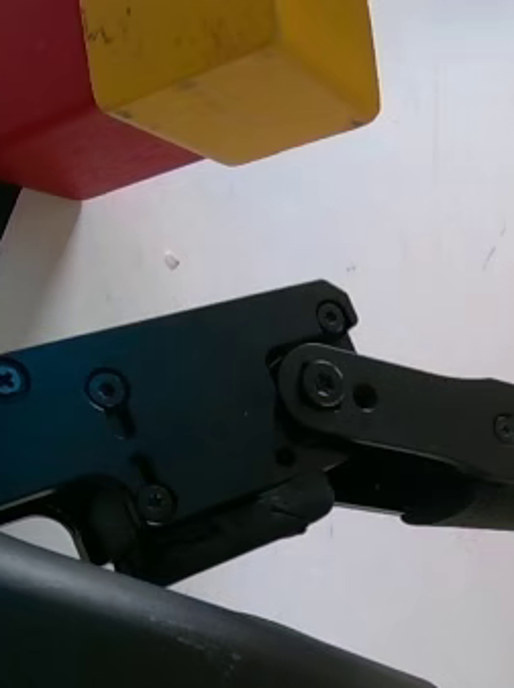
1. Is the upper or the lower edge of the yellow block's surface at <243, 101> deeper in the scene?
Lower
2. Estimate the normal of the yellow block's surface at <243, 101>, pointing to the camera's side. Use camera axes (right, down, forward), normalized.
x=0.09, y=0.98, z=-0.18
